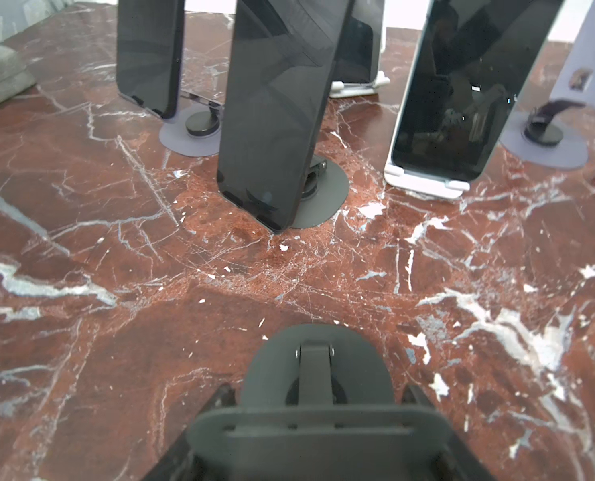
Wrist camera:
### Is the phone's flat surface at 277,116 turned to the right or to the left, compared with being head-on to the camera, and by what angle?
Left by 39 degrees

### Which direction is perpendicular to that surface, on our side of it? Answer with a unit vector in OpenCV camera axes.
(-0.58, 0.29, -0.76)

